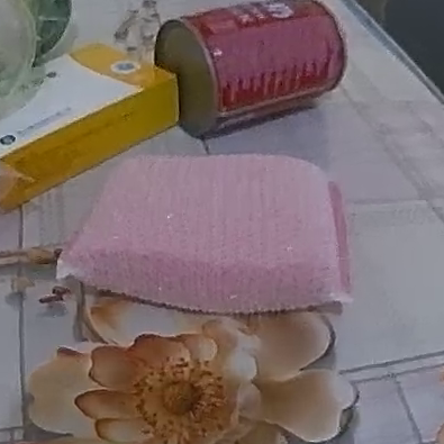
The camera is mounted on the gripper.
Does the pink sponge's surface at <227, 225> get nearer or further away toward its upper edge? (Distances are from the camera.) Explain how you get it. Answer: Normal (right, down, forward): (0.00, -0.77, -0.64)
Result: Further away
